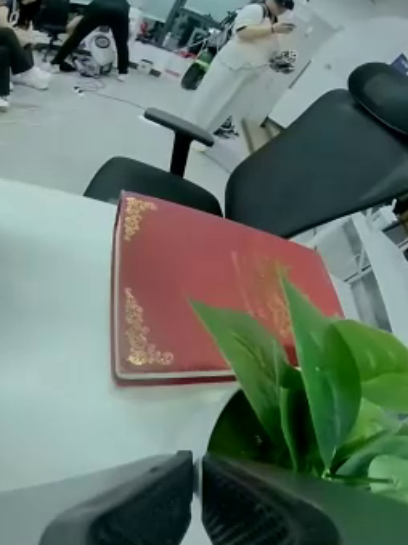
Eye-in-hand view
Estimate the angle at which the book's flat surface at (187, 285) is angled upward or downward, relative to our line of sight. 36 degrees up.
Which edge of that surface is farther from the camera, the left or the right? Right.
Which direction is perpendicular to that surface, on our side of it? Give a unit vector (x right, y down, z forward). x=0.45, y=-0.57, z=-0.69
